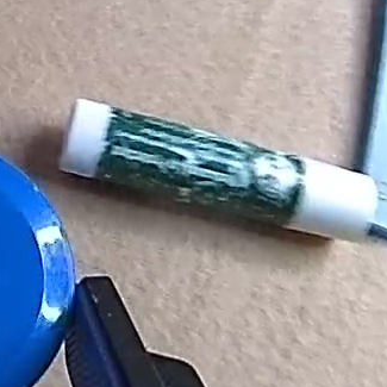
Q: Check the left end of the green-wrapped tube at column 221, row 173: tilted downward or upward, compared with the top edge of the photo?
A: Upward.
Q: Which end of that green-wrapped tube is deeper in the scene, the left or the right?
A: The right end.
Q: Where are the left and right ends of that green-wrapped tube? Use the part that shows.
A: column 66, row 129 and column 374, row 218
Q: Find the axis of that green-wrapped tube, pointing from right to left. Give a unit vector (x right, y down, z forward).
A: (-0.93, -0.26, -0.24)
